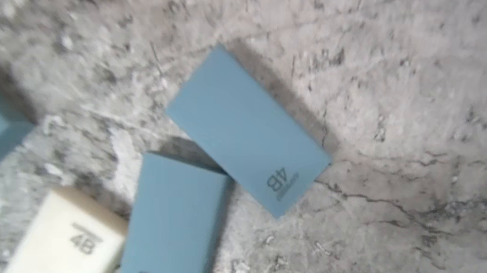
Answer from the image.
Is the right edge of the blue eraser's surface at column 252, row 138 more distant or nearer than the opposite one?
Nearer.
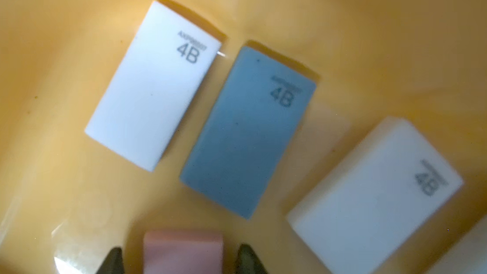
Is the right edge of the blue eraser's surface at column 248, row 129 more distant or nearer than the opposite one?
More distant.
